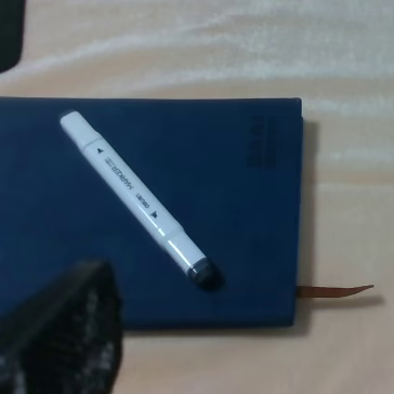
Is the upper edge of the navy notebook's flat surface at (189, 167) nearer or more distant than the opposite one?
More distant
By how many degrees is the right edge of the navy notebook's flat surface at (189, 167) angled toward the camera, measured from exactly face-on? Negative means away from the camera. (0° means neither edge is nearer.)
13
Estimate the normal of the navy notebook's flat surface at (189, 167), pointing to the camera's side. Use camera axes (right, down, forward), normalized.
x=-0.19, y=-0.51, z=-0.84
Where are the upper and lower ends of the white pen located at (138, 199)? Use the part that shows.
(64, 114) and (209, 281)
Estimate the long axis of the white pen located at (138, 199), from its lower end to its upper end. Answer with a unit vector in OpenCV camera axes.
x=-0.57, y=-0.63, z=0.52
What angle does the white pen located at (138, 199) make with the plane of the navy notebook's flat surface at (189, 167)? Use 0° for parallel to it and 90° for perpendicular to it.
0°
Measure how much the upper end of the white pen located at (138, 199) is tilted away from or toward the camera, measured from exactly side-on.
35° away from the camera
